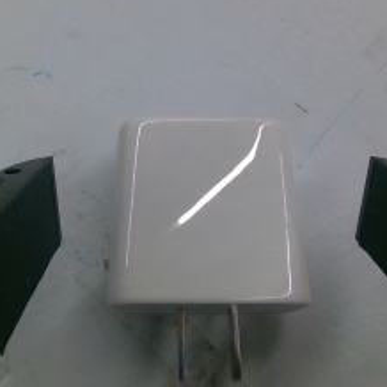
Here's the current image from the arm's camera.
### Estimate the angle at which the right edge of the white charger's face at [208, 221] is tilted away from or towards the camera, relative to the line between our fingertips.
0 deg

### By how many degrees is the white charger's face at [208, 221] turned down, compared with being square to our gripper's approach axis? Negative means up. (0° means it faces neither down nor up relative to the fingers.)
-43

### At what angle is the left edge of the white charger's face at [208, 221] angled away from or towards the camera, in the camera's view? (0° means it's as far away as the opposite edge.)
Towards by 4 deg

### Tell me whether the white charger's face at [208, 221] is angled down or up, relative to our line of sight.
Up

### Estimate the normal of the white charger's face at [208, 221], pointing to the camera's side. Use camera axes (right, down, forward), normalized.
(0.04, -0.38, -0.92)

